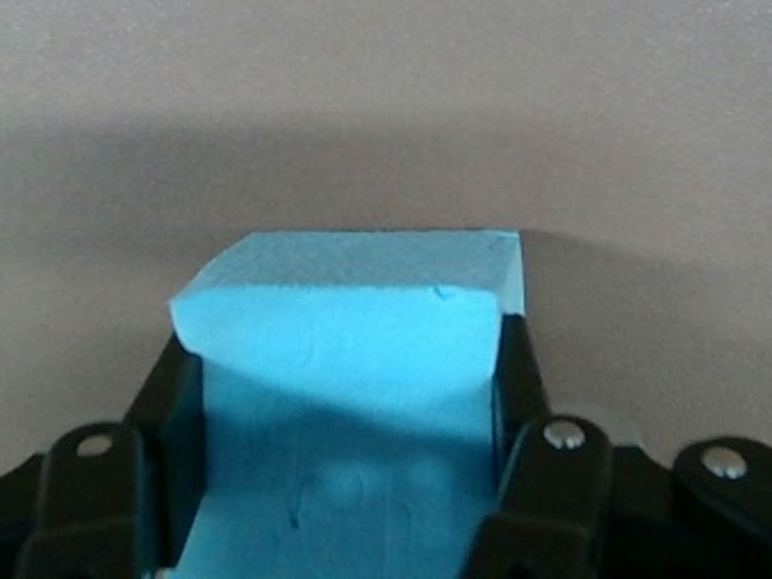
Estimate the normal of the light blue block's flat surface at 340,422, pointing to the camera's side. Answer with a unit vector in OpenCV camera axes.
(-0.16, 0.26, -0.95)

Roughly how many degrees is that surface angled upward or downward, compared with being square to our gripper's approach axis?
8° upward.

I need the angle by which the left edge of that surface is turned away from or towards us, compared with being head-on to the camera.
13° away from us.

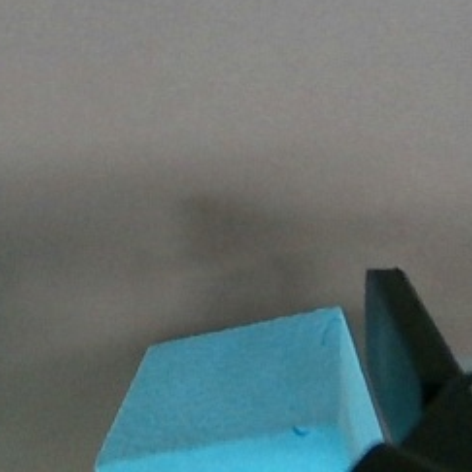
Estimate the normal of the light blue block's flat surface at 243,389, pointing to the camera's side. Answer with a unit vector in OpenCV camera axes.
(-0.25, -0.94, -0.24)

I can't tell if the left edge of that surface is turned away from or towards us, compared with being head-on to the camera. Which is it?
Away from us.

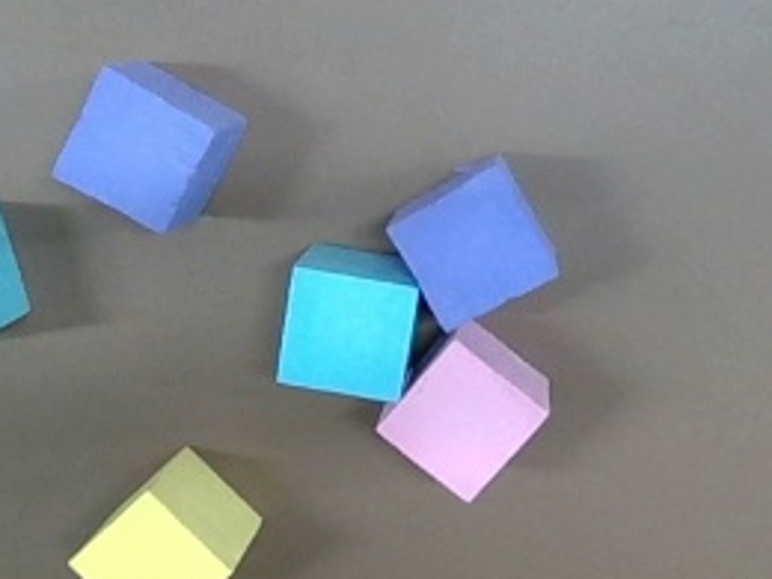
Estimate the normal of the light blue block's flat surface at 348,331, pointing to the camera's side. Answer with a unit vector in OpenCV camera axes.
(-0.17, 0.21, -0.96)

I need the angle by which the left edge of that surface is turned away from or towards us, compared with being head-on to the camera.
12° away from us.

